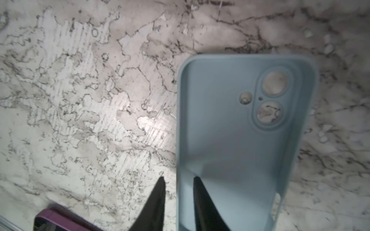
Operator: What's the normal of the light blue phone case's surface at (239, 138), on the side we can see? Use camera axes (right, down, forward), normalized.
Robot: x=-0.09, y=0.28, z=-0.95
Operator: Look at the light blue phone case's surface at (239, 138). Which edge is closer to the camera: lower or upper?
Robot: the upper edge
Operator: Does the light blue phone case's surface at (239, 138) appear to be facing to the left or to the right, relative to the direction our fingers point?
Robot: to the left
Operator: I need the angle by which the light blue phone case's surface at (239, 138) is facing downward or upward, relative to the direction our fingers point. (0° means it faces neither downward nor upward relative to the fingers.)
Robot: 12° upward
